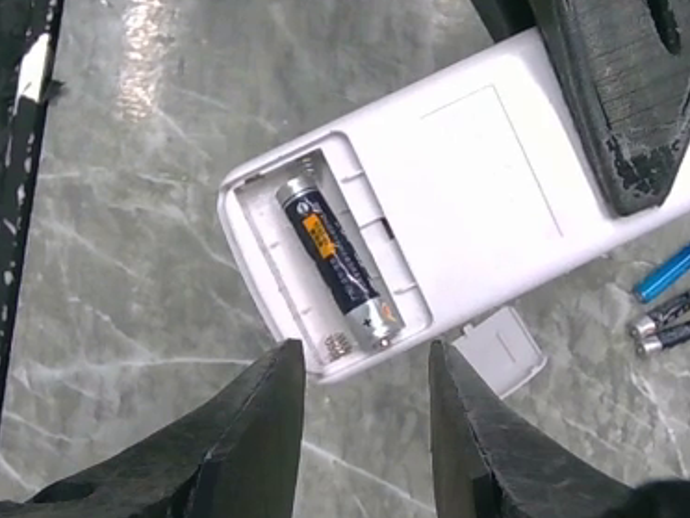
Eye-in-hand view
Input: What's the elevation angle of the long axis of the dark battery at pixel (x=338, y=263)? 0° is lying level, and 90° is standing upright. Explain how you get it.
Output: Ends: upper (x=290, y=179); lower (x=385, y=347)
Axis, lower to upper (right, down, forward): x=-0.49, y=-0.86, z=0.15
Up: x=0.09, y=0.05, z=-0.99
Result: 14°
